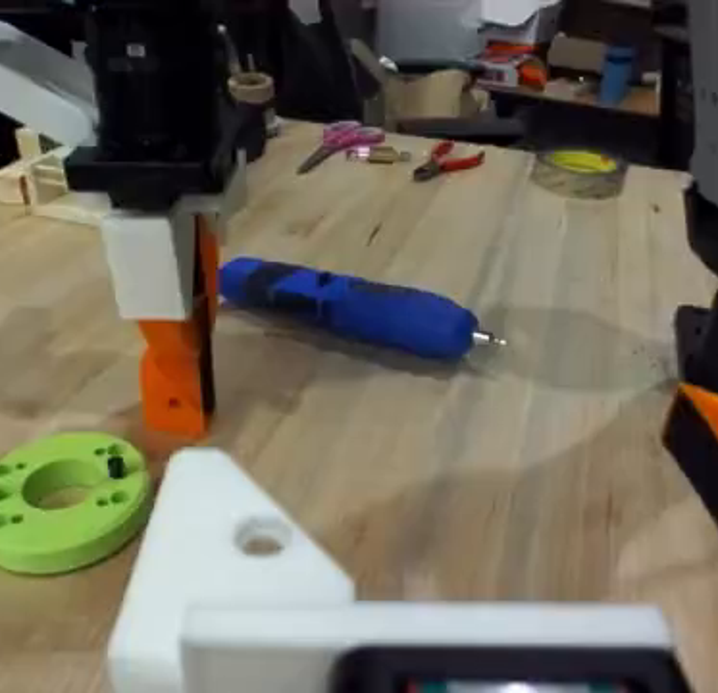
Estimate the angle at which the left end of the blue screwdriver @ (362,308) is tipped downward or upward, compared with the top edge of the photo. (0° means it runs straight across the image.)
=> 15° up
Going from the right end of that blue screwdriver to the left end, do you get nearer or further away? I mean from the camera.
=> further away
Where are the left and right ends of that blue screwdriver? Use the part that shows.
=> (220,271) and (504,346)
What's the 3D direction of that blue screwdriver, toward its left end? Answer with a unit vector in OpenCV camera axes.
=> [-0.90, -0.26, 0.35]
